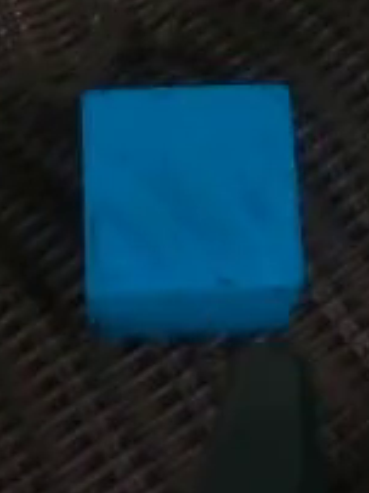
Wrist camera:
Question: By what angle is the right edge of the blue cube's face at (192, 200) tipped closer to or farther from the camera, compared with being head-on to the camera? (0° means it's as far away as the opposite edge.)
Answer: 3° farther

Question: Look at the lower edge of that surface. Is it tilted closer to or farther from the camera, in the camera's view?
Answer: Closer

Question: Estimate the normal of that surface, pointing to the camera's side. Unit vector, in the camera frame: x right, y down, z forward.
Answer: [0.05, -0.21, -0.98]

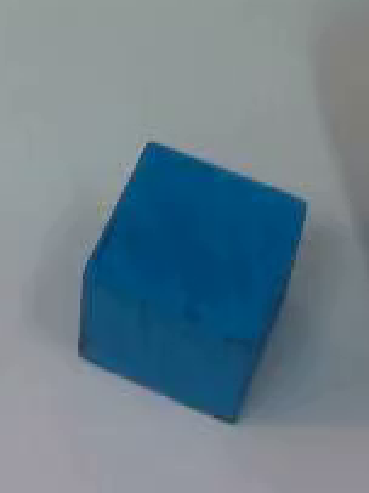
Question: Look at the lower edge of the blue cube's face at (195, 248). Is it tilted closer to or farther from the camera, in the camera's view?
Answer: Closer

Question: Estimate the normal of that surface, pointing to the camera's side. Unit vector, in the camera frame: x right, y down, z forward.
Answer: [0.08, -0.52, -0.85]

